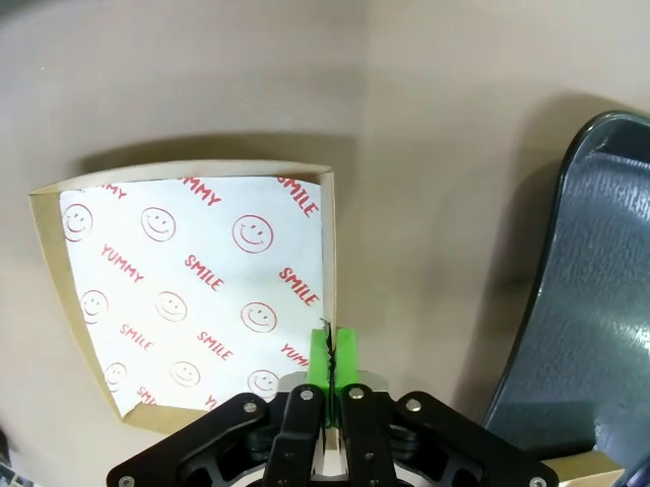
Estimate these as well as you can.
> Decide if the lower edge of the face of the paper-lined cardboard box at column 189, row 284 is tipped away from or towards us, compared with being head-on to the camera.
away
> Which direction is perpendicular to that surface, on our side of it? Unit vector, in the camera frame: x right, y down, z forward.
x=-0.02, y=0.39, z=-0.92
